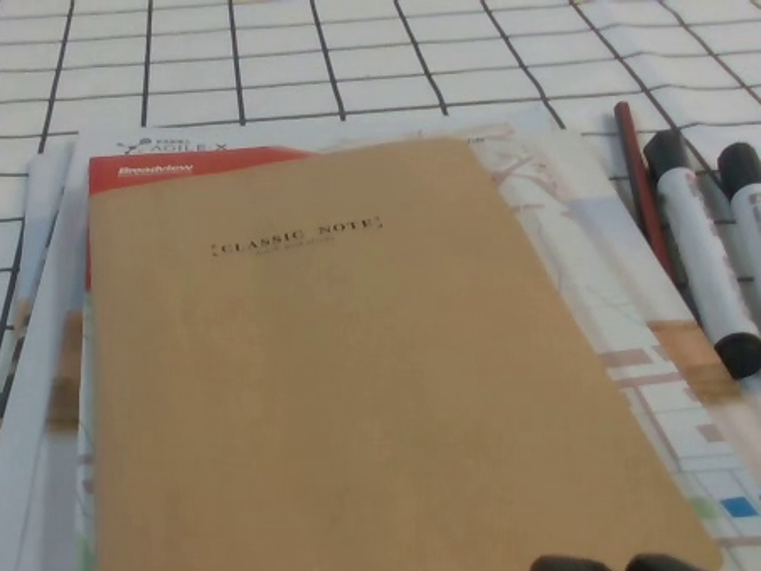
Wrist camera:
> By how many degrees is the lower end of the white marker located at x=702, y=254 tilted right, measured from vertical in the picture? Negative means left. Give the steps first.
Ends: lower x=749, y=375; upper x=655, y=134
Result: 21
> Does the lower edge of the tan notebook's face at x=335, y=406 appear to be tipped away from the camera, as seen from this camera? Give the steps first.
Normal (right, down, forward): (0.02, -0.82, -0.57)
Result: no
